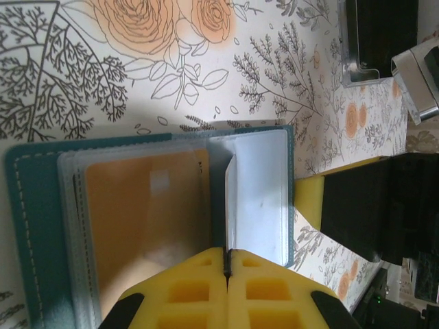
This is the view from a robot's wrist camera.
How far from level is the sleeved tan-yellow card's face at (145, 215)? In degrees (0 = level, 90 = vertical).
2 degrees.

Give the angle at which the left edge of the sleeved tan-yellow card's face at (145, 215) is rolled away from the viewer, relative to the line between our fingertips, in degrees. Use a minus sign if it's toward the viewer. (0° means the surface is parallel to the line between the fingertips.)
-47

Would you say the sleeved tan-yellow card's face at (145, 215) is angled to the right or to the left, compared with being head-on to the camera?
Right.

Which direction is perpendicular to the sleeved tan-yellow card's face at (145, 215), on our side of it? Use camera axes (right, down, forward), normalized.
[0.71, 0.05, -0.70]

